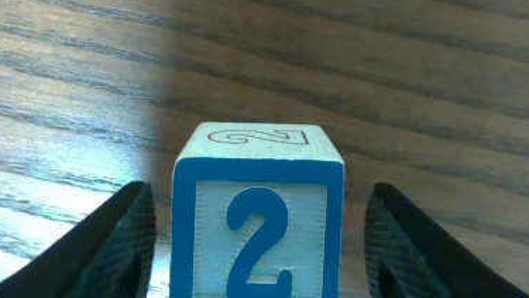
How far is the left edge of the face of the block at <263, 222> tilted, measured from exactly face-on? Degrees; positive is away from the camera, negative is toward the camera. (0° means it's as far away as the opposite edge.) -1
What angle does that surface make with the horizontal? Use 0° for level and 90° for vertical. 1 deg
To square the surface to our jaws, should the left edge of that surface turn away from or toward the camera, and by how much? 0 deg
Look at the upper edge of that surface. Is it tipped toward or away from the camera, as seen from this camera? toward
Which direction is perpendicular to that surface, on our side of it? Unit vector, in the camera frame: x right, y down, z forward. [0.03, 0.23, -0.97]
